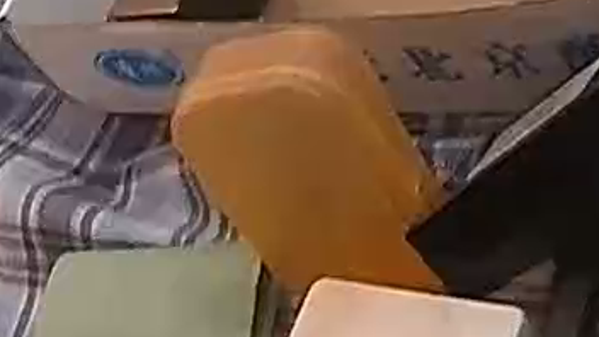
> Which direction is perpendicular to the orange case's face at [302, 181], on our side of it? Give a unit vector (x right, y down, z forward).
[-0.31, 0.67, -0.68]
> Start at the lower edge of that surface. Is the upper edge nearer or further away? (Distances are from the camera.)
Nearer
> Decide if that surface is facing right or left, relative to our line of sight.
Left
